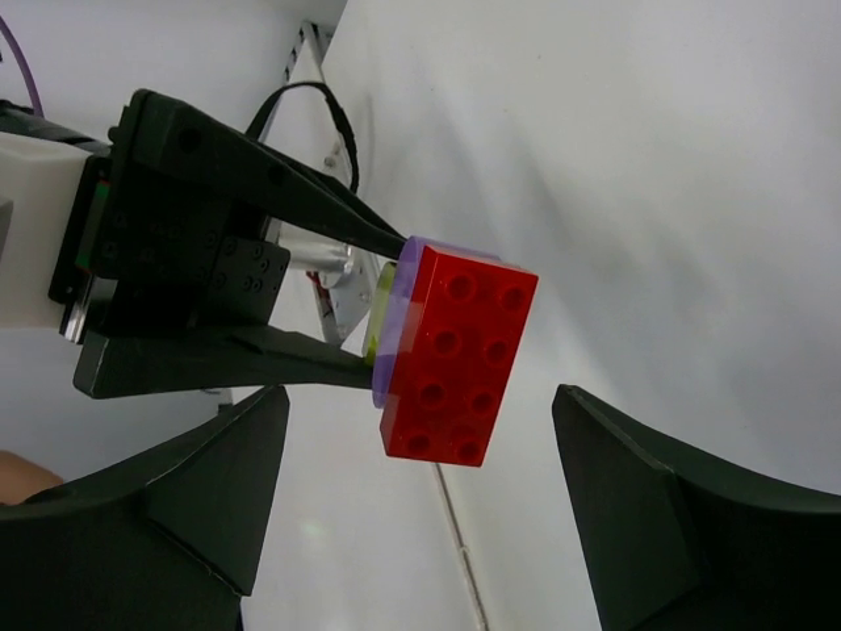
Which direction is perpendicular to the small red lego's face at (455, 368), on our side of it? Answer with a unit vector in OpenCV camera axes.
x=0.08, y=0.26, z=-0.96
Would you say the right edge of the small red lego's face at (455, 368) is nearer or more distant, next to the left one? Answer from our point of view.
More distant
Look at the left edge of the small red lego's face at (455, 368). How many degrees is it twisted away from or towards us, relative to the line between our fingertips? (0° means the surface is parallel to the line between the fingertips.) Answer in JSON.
{"direction": "towards", "degrees": 5}
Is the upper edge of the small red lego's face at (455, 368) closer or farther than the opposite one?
Closer
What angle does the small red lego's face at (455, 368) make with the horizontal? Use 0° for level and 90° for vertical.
62 degrees
